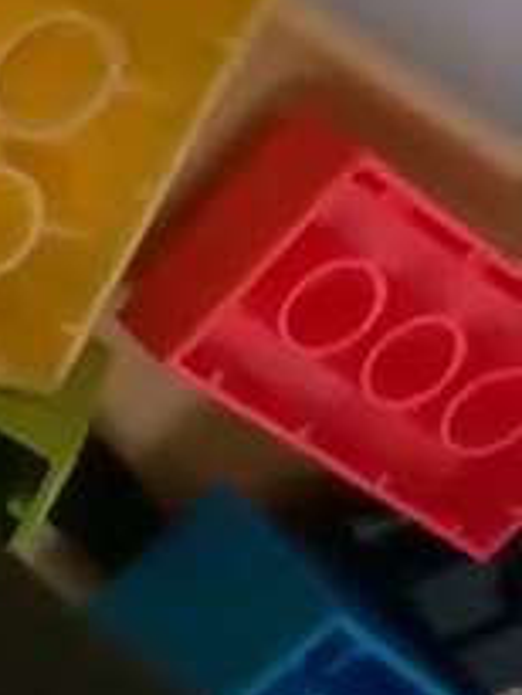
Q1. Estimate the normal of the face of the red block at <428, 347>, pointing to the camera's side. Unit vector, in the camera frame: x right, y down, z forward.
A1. x=0.57, y=0.55, z=-0.60

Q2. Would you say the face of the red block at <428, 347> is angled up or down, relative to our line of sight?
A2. down

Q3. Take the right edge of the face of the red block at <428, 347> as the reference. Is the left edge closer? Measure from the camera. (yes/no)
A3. yes

